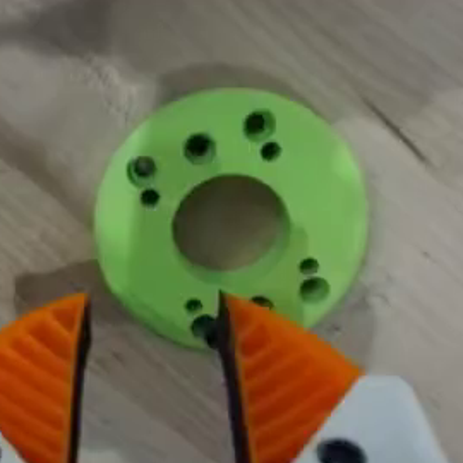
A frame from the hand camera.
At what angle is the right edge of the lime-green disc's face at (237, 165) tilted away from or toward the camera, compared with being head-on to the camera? Away by 6°
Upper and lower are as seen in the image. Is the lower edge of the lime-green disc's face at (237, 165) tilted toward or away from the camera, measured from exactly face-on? Away
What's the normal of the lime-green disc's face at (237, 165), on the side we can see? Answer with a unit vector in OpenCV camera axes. x=0.09, y=0.27, z=-0.96
